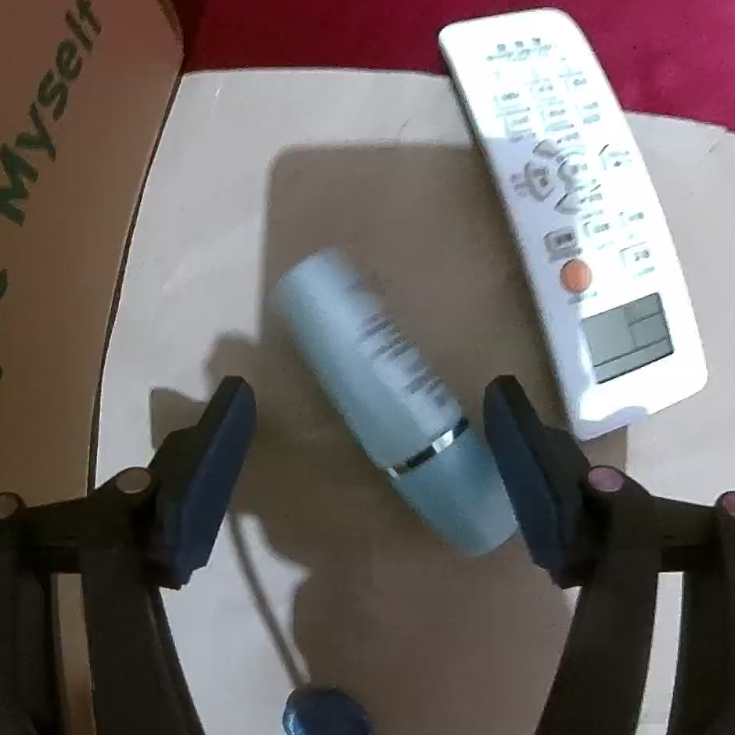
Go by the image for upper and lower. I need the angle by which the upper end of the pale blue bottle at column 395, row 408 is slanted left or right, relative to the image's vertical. left by 37°
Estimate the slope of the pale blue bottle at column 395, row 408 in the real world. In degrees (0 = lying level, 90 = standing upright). 4°
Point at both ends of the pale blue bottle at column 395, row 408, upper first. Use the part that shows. column 292, row 266 and column 502, row 544
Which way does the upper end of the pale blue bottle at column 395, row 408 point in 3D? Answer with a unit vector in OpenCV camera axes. (-0.59, -0.81, 0.03)
